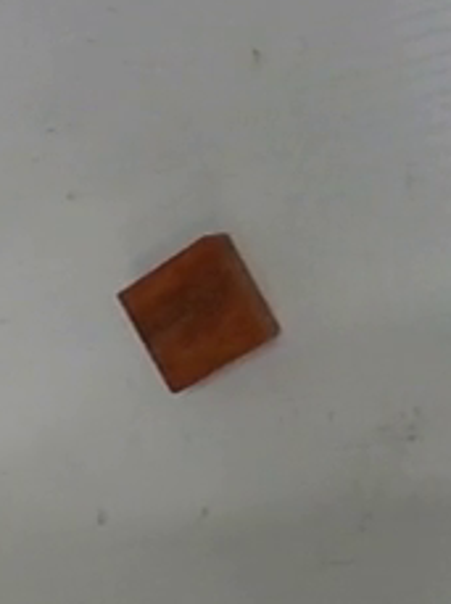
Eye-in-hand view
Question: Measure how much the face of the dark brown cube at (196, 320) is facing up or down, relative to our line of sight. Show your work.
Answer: Normal (right, down, forward): [-0.32, 0.07, -0.94]
Result: 6 degrees down

